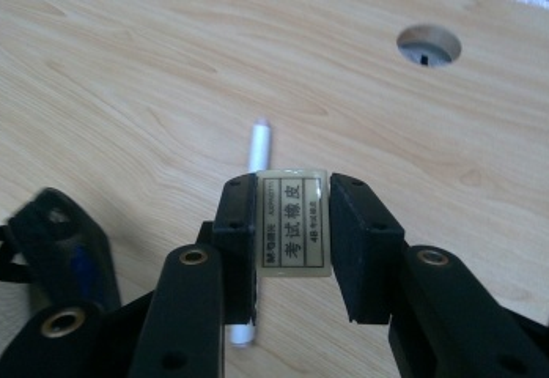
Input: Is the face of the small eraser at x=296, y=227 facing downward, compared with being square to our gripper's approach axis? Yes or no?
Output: No.
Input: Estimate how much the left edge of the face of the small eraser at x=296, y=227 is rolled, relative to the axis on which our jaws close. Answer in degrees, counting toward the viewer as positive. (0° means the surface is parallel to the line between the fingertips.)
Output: 1
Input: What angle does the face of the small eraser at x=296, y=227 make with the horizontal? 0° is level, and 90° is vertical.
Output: 13 degrees.
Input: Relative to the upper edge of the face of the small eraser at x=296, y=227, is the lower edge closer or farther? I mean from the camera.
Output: Closer.
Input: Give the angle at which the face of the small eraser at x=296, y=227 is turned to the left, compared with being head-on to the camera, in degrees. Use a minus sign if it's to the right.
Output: -8
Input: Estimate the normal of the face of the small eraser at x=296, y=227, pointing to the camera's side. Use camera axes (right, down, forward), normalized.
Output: x=0.07, y=-0.28, z=-0.96
